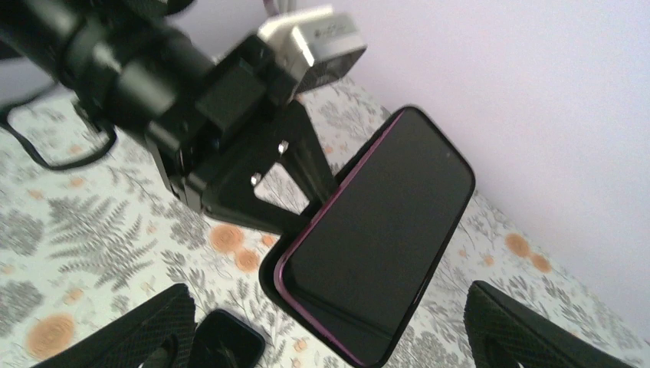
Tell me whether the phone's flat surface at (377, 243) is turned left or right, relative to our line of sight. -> Right.
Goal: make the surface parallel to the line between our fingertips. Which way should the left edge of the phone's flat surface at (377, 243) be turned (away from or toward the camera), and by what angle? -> Turn it away from the camera by 29 degrees.
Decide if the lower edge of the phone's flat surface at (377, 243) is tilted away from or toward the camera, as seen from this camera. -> Toward the camera.
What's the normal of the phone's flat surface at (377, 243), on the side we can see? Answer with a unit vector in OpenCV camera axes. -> [0.44, -0.28, -0.85]
